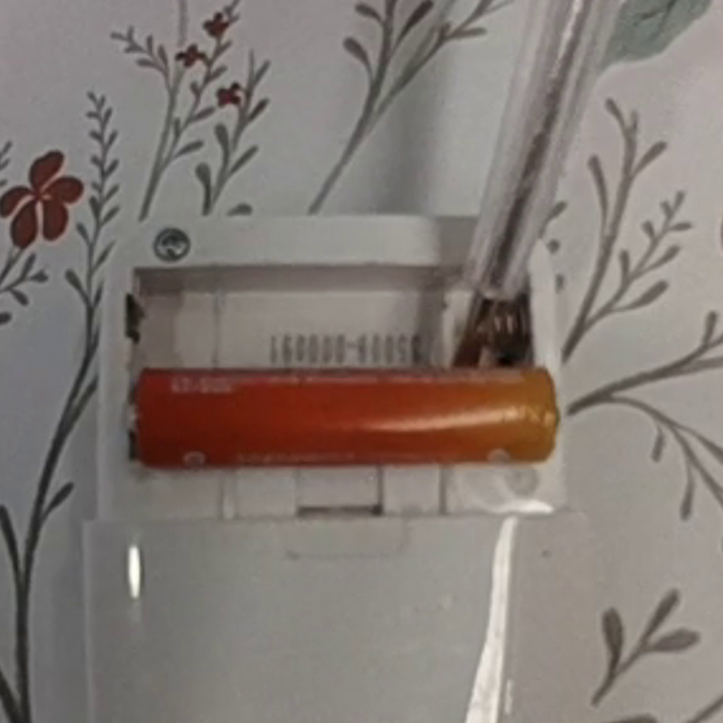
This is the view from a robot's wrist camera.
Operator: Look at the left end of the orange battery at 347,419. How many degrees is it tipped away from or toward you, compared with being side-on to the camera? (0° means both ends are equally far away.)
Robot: toward by 4°
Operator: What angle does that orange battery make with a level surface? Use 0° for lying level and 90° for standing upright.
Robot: 11°
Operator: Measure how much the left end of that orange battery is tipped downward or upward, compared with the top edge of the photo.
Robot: down by 1°
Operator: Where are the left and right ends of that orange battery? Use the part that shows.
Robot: 135,421 and 559,417
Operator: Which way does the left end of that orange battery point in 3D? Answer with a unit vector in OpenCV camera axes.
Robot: x=-1.00, y=0.00, z=-0.08
